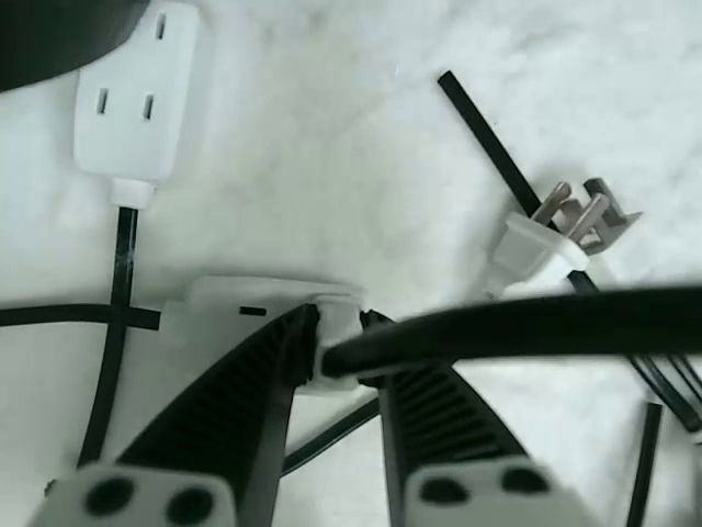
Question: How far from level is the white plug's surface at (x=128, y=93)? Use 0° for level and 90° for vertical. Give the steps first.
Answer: Normal (right, down, forward): x=0.02, y=0.02, z=-1.00
Up: x=-0.03, y=0.00, z=-1.00
Result: 3 degrees

